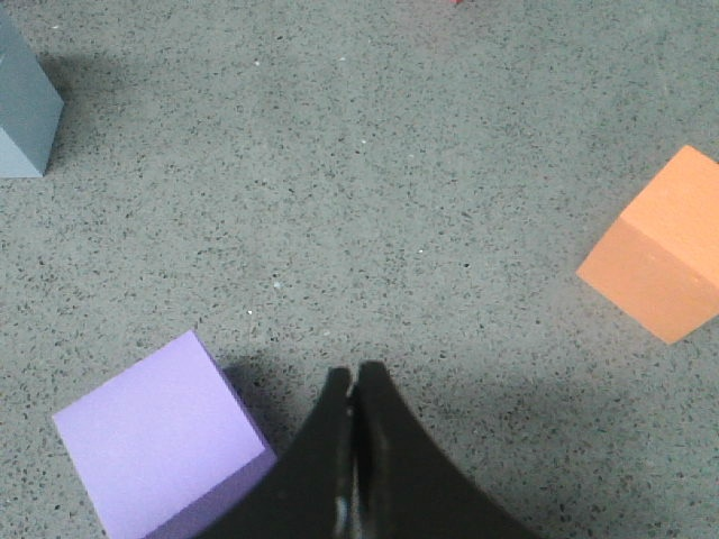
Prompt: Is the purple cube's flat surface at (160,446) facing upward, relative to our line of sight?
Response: Yes.

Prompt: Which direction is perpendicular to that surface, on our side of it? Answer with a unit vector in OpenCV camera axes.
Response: x=0.01, y=-0.42, z=-0.91

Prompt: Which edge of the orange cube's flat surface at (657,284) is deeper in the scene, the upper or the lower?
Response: The lower edge.

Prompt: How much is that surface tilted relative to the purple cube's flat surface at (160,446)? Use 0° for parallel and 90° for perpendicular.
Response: 90°.

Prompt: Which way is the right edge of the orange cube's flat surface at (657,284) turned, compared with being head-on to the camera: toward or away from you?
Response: Toward me.

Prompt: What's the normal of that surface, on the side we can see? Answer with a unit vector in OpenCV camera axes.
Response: x=-0.71, y=0.64, z=-0.30

